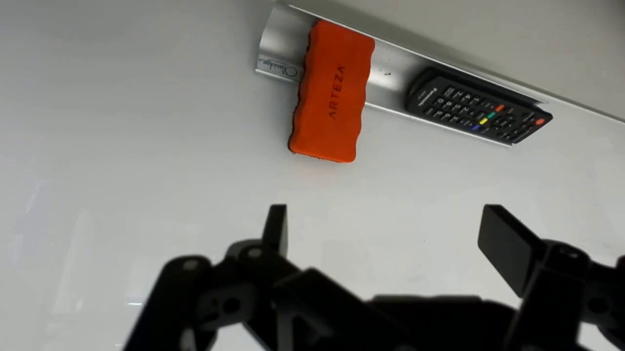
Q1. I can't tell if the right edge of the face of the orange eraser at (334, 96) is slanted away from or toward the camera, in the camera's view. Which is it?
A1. away from the camera

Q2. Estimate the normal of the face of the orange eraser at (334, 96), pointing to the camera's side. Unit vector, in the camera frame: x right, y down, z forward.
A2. x=0.34, y=-0.02, z=-0.94

